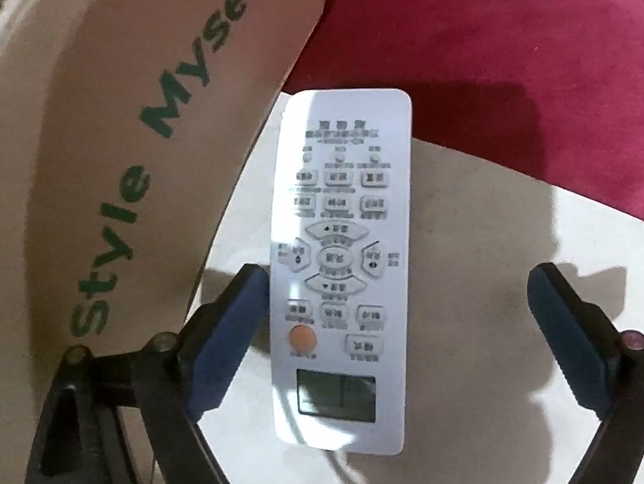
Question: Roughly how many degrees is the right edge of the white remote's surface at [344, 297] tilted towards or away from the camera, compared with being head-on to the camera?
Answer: 12 degrees towards the camera

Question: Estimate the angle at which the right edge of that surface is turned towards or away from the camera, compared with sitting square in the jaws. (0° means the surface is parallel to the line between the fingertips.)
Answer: 2 degrees towards the camera

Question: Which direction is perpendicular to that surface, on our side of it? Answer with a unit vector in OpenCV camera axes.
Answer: x=-0.26, y=-0.02, z=-0.97

